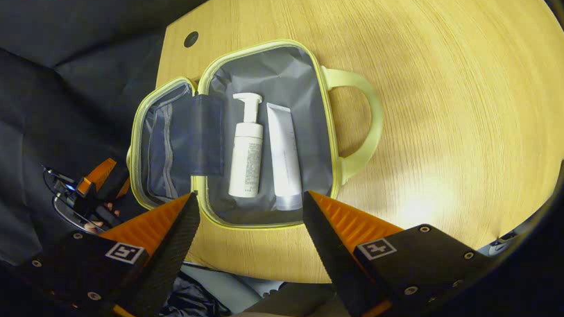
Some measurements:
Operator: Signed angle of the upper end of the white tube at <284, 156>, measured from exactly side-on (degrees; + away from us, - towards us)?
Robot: 4
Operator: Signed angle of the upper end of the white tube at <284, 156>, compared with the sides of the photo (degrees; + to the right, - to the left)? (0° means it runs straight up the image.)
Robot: -6
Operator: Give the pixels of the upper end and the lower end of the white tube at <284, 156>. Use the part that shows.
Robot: <277, 101> and <289, 210>
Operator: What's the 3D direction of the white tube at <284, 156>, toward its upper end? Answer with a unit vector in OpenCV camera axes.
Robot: (-0.10, -0.99, 0.05)
